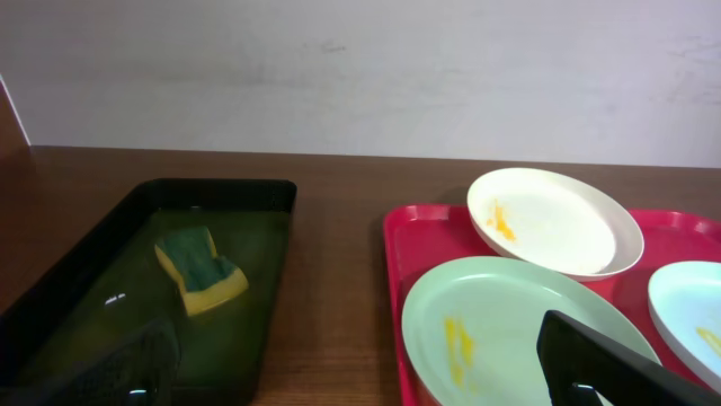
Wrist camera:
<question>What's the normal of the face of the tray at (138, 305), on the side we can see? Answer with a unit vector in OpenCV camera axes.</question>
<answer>[0.04, -0.86, -0.51]</answer>
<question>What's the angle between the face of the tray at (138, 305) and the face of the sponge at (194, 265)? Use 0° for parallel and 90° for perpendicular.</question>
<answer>8°</answer>
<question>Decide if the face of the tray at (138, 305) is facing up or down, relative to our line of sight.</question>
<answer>up</answer>
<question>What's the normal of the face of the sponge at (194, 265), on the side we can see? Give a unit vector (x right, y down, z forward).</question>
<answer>[0.16, -0.81, -0.56]</answer>
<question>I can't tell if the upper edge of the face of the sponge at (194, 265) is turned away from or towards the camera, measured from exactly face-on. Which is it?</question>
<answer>away</answer>
